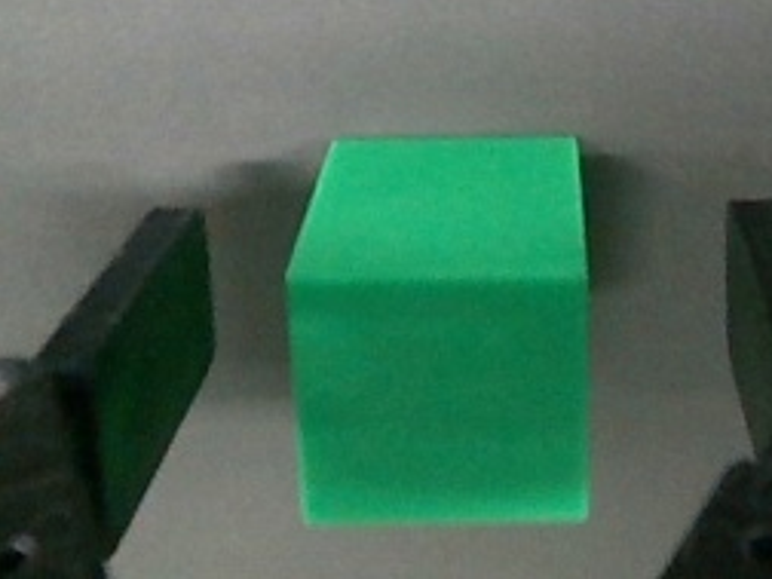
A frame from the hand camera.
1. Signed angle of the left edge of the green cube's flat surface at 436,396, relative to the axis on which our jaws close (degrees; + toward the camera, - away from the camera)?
1
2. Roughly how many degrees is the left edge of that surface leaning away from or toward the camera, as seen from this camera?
4° away
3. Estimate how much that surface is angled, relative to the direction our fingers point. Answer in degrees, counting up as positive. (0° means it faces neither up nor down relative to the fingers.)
-4
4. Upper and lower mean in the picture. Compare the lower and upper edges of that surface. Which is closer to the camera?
upper
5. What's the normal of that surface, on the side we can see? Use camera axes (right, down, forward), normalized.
[-0.10, 0.48, -0.87]
